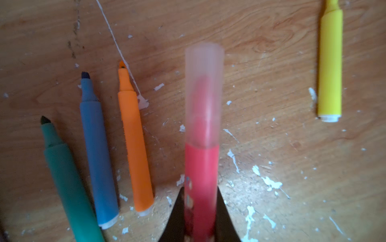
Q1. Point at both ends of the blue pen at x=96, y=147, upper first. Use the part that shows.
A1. x=85, y=72 and x=109, y=227

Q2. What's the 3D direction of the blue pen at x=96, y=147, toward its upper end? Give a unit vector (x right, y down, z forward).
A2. (-0.18, -0.98, 0.00)

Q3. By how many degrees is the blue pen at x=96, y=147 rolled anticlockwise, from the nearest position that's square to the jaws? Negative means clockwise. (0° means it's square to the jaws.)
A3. 12

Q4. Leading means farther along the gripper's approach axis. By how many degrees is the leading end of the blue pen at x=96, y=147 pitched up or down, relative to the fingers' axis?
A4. up by 62 degrees

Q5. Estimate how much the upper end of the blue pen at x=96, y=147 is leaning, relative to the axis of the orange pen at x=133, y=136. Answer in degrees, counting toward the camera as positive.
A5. 1

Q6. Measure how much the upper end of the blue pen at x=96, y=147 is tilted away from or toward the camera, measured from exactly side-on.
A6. toward the camera by 3 degrees

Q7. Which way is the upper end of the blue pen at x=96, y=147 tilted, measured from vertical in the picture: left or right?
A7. left

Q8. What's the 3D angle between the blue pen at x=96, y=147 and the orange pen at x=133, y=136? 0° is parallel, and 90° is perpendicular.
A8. 1 degree

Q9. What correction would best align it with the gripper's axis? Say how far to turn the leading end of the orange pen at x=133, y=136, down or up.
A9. turn it down by 61 degrees

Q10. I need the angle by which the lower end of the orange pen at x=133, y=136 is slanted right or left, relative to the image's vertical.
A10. right by 9 degrees

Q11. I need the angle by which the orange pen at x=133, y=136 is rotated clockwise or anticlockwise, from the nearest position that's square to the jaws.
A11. anticlockwise by 12 degrees

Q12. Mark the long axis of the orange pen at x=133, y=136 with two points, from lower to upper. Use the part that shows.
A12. x=146, y=215 and x=122, y=61

